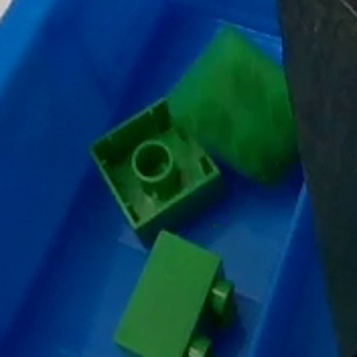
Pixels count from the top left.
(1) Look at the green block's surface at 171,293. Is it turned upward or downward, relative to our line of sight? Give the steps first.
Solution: Normal (right, down, forward): x=-0.12, y=-0.41, z=-0.91
Result: up
